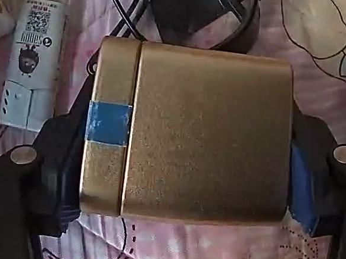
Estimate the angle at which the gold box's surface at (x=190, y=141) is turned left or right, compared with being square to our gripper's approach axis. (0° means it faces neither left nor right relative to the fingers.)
right by 8 deg
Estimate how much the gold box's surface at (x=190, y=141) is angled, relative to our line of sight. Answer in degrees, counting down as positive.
-2
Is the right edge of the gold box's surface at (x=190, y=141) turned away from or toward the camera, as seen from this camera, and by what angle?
away from the camera by 8 deg
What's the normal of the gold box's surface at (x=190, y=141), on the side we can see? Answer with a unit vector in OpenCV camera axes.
(0.10, -0.06, -0.99)
